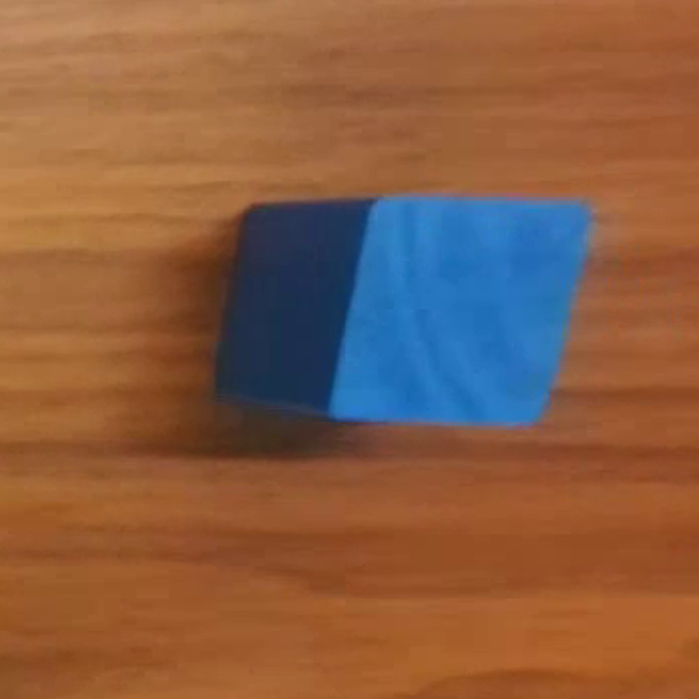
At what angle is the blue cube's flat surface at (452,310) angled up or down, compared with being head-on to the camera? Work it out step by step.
Normal (right, down, forward): x=0.46, y=0.12, z=-0.88
Result: 7 deg down
